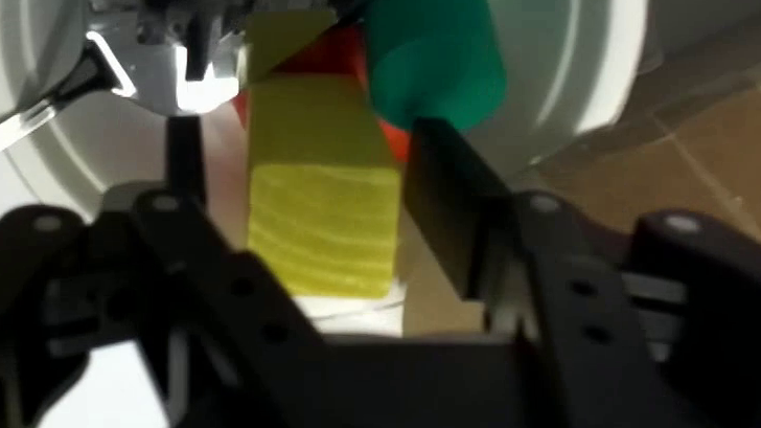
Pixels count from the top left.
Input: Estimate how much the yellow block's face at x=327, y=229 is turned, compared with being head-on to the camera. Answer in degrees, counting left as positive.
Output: -5
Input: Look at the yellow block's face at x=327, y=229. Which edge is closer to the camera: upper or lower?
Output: upper
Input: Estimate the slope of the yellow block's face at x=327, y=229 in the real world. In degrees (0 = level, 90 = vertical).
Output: 4°
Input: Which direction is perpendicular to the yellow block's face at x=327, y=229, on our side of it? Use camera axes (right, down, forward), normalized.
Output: x=0.13, y=0.46, z=-0.88
